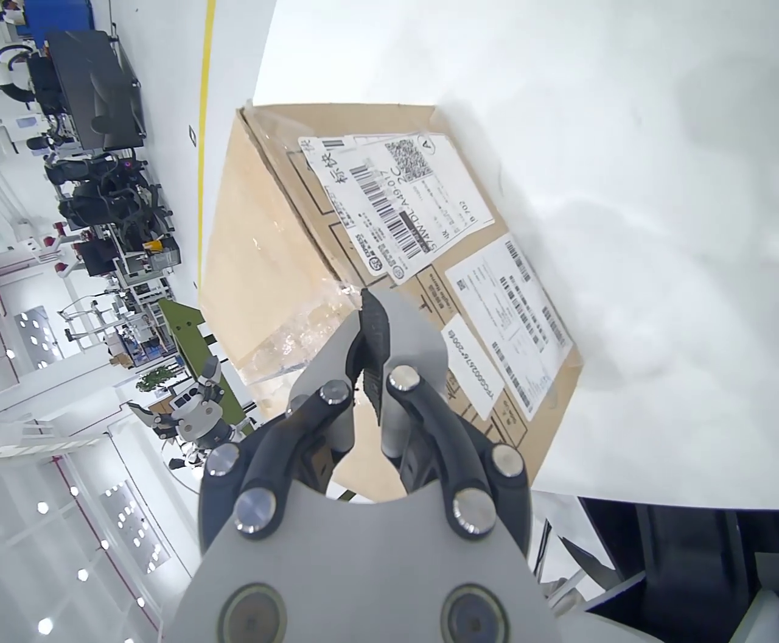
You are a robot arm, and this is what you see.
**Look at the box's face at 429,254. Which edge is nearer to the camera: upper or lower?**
lower

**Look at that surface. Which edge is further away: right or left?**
right

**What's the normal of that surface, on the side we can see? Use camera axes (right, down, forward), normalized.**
(0.51, -0.26, -0.82)

